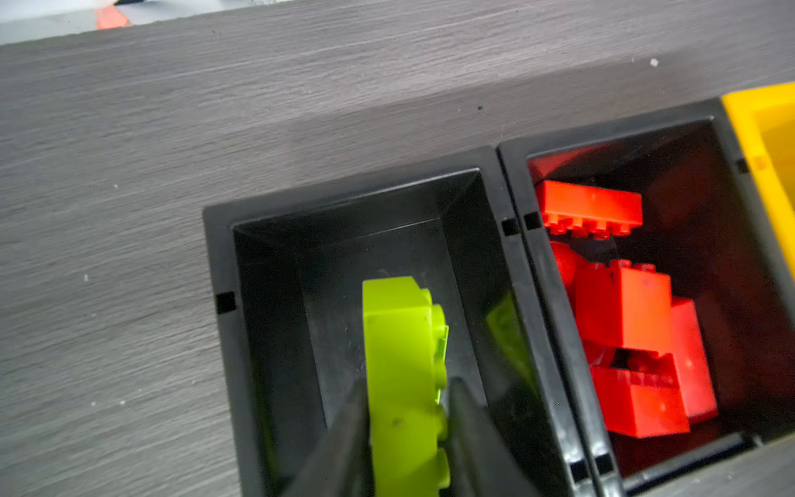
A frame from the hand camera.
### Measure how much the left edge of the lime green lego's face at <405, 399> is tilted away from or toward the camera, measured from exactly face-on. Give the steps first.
Normal (right, down, forward): (0.03, 0.09, -1.00)
Result: toward by 4°

